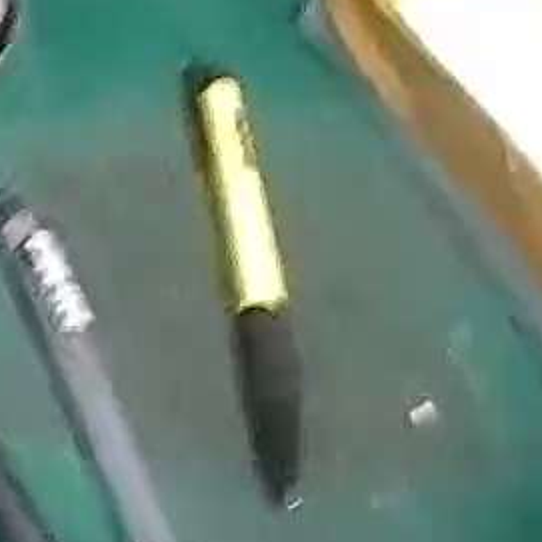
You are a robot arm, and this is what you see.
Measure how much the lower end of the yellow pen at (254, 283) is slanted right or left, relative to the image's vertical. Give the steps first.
Ends: lower (287, 503); upper (209, 66)
Result: right by 10 degrees

